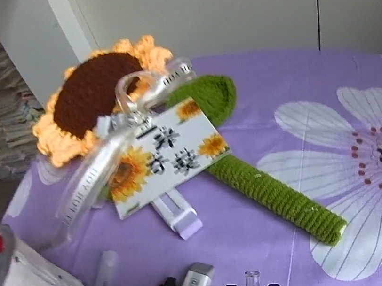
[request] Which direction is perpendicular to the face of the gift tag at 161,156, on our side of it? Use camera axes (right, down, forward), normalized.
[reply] (-0.31, -0.61, -0.73)
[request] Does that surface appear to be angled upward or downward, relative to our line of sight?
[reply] Upward
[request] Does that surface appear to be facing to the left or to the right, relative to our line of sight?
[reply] To the left
